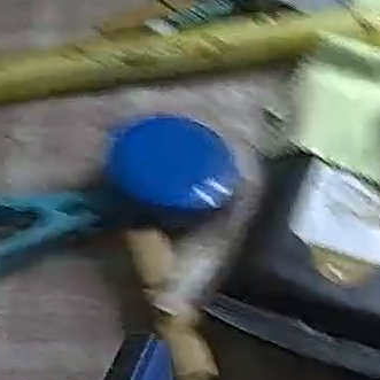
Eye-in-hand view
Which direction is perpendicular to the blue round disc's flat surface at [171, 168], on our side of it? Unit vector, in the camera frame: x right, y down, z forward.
x=0.15, y=-0.64, z=-0.75
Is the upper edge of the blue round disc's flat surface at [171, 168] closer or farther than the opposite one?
Farther.
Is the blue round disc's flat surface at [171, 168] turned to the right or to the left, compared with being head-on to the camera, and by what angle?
10 degrees to the right.
